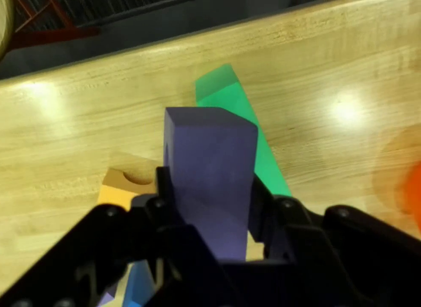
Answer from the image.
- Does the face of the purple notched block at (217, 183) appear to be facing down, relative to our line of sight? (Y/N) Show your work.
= Normal (right, down, forward): (0.21, 0.24, -0.95)
Result: Y
